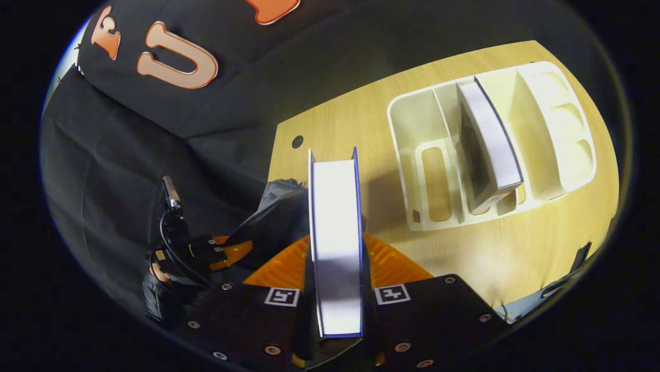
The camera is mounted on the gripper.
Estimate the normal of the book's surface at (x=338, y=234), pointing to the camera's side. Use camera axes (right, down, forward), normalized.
x=-0.02, y=-0.20, z=-0.98
